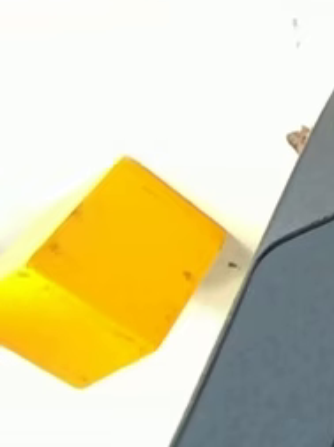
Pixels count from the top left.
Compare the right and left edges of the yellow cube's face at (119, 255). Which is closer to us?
Left.
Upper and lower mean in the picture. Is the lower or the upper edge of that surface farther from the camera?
Upper.
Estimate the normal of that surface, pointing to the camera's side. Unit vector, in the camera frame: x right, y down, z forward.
x=0.52, y=-0.25, z=-0.82
